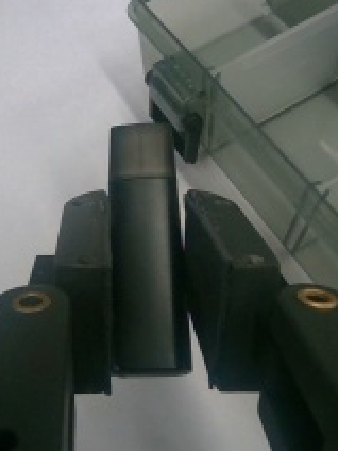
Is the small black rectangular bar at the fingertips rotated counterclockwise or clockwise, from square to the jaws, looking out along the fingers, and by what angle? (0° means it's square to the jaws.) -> 3° CCW
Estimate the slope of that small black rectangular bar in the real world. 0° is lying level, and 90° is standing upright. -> 3°
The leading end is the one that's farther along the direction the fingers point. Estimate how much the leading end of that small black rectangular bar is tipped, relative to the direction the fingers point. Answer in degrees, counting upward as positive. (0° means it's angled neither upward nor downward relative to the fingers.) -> 51
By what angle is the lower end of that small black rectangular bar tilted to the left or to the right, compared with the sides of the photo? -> 4° right
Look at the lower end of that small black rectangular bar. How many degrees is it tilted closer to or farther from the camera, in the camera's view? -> 21° closer
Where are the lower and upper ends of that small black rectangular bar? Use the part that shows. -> (x=155, y=374) and (x=138, y=125)
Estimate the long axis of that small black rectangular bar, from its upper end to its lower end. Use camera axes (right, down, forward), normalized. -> [0.08, 0.92, -0.38]
